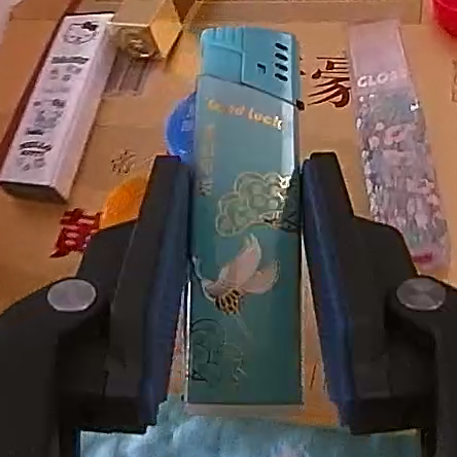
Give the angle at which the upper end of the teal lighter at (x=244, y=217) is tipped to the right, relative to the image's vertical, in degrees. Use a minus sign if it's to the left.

0

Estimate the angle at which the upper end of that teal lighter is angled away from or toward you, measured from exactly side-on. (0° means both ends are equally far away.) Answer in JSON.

{"direction": "away", "degrees": 16}

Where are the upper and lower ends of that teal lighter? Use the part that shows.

(x=245, y=26) and (x=244, y=407)

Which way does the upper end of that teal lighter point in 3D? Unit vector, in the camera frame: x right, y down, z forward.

x=0.01, y=-0.97, z=0.24

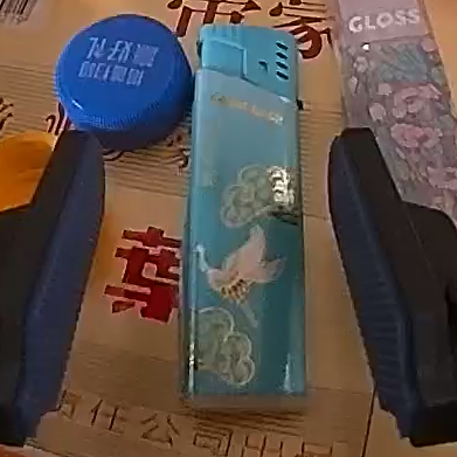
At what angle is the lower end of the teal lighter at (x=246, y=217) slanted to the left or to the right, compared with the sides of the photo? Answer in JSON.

{"direction": "left", "degrees": 2}

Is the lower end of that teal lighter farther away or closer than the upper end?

Closer.

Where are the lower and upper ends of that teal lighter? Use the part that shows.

(x=239, y=407) and (x=252, y=26)

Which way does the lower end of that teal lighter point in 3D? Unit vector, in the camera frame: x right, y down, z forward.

x=-0.04, y=0.94, z=-0.35

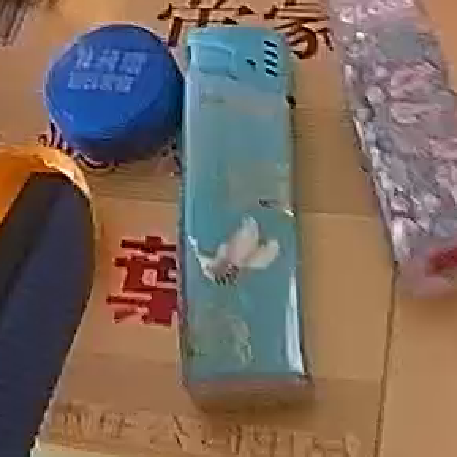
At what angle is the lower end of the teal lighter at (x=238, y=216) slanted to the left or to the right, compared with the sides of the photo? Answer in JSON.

{"direction": "right", "degrees": 1}

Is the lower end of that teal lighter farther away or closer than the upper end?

Closer.

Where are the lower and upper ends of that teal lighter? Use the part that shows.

(x=243, y=406) and (x=237, y=26)

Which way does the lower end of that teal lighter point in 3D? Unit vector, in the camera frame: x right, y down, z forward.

x=0.00, y=0.87, z=-0.49

